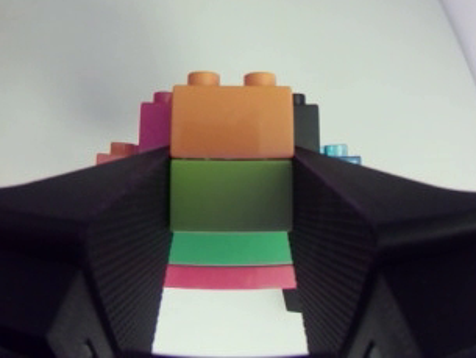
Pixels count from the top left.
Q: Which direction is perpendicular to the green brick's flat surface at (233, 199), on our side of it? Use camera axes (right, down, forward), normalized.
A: x=0.02, y=0.20, z=-0.98
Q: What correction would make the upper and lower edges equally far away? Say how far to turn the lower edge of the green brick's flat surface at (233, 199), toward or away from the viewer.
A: Turn it 15 degrees toward the viewer
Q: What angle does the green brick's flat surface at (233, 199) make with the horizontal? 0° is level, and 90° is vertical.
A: 35 degrees
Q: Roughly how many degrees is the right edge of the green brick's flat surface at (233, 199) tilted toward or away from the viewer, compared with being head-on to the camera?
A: 0 degrees
